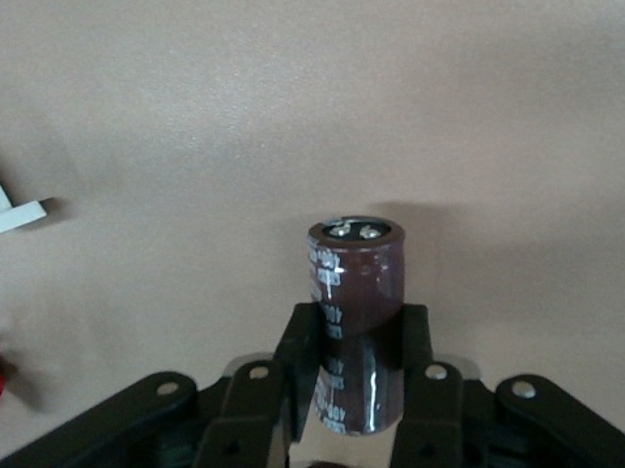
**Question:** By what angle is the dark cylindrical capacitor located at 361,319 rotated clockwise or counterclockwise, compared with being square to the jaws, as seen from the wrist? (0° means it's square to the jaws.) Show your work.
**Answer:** Ends: lower 359,434; upper 363,216
Axis, upper to lower (right, down, forward): x=0.01, y=0.96, z=0.29
Fingers: x=0.15, y=-0.23, z=0.96
Result: 3° clockwise.

